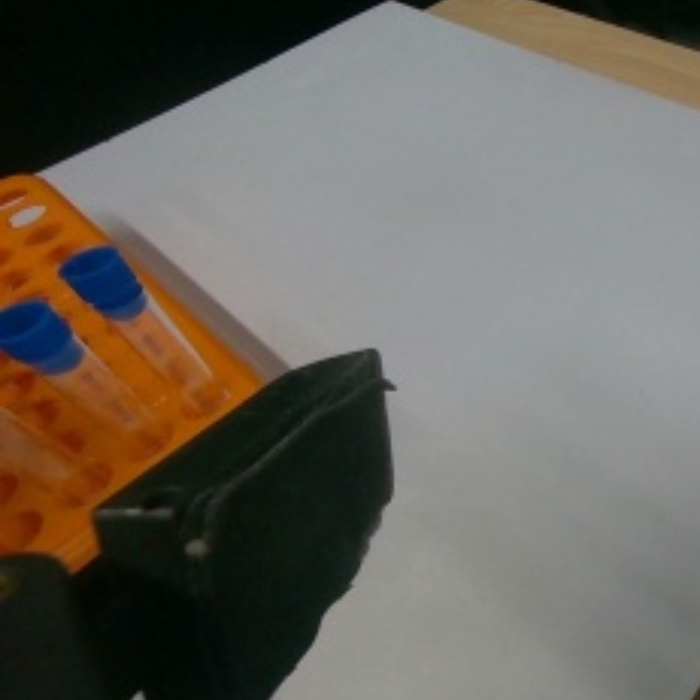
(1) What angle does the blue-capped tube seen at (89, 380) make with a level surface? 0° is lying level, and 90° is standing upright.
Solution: 80 degrees
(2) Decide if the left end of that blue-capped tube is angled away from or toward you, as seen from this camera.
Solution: toward
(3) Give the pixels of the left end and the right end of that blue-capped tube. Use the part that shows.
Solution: (10, 307) and (158, 447)
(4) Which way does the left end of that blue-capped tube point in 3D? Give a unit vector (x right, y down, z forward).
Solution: x=-0.23, y=-0.58, z=-0.78
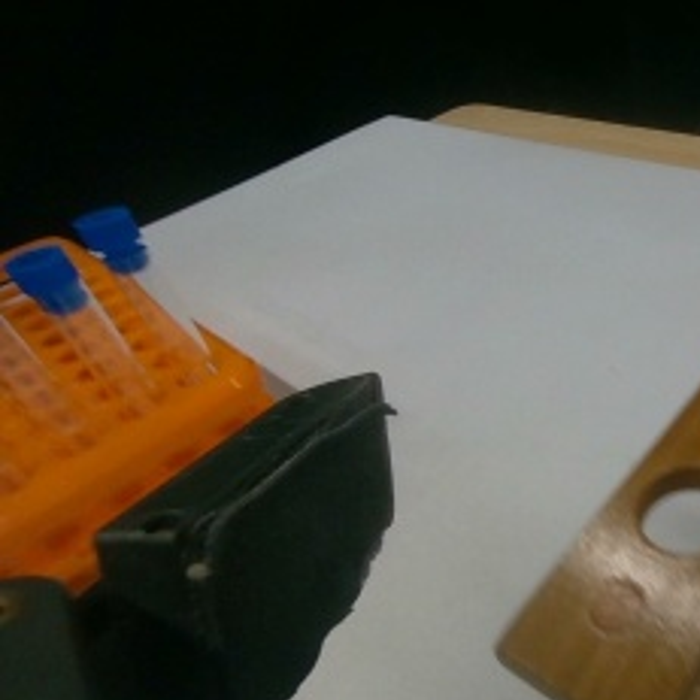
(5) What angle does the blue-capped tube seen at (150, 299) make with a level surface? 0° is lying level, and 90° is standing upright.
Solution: 78 degrees
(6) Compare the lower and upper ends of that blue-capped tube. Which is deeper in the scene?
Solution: lower
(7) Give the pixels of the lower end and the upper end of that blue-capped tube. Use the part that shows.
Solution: (201, 380) and (93, 210)
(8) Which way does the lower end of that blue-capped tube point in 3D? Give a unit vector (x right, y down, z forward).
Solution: x=0.24, y=0.70, z=0.67
